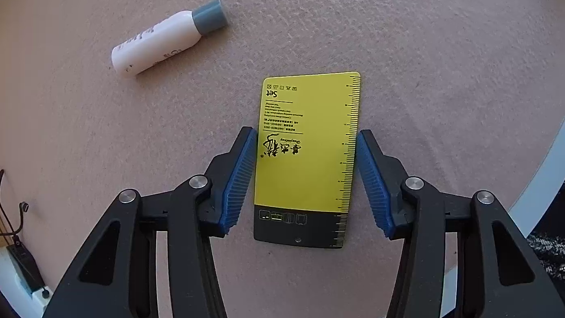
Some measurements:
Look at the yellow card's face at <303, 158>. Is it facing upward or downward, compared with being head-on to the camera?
down
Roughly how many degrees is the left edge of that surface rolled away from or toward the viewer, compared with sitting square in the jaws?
3 degrees away
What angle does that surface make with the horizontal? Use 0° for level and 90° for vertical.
5 degrees
